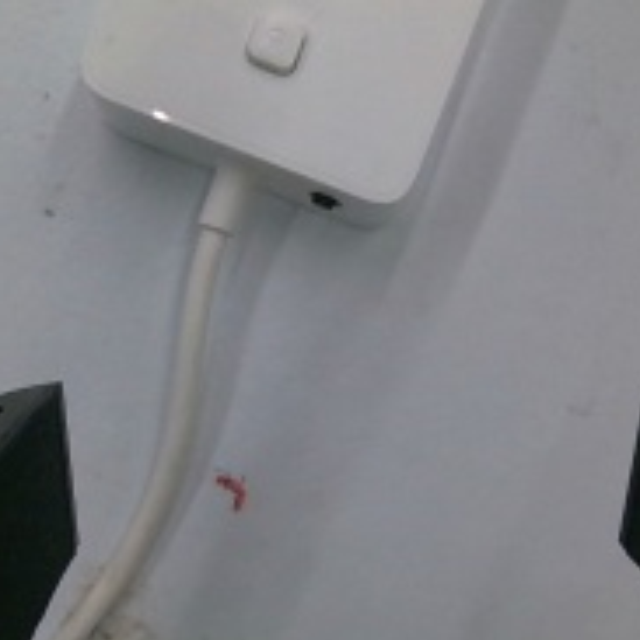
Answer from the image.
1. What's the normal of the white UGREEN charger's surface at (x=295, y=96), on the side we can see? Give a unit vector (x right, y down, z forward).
[0.08, -0.05, -1.00]
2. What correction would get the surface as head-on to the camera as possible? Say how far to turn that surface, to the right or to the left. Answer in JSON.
{"turn": "left", "degrees": 3}
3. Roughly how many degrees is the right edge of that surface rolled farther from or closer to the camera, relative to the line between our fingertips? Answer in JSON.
{"direction": "farther", "degrees": 2}
